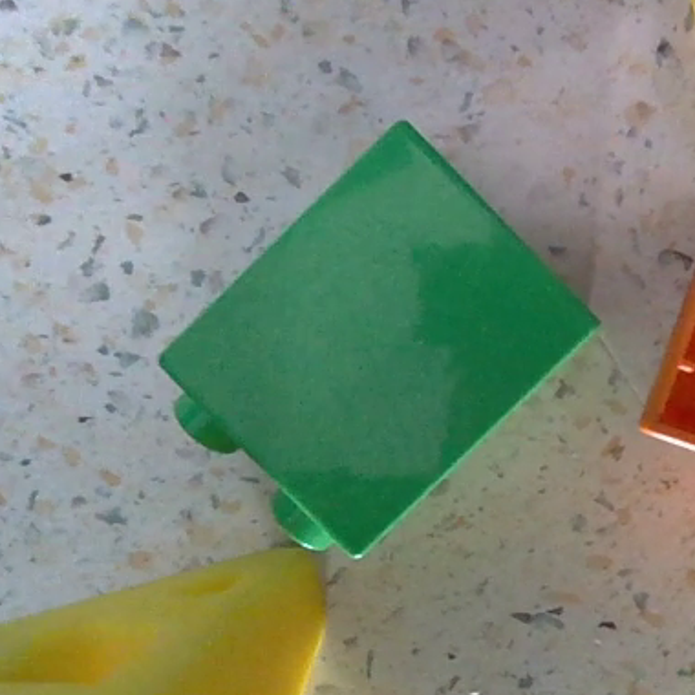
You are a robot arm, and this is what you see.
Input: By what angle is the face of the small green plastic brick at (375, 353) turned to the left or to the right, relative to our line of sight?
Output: 14 deg to the left
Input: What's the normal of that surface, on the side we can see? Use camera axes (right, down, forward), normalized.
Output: (-0.27, 0.06, -0.96)
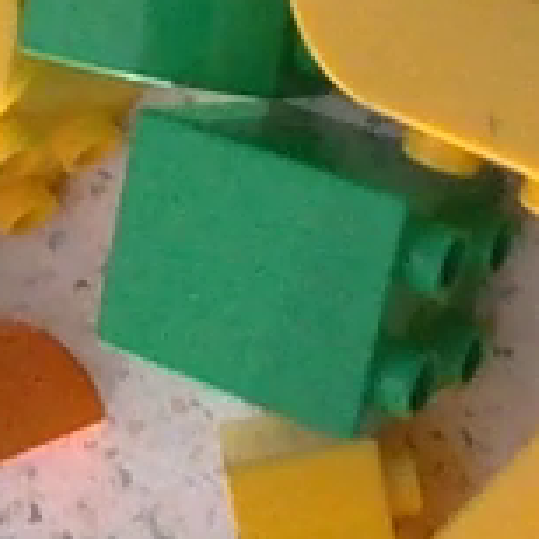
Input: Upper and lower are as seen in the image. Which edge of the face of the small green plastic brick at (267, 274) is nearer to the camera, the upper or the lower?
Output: the upper edge
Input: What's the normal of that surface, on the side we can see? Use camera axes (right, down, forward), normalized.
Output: (-0.50, 0.15, -0.85)
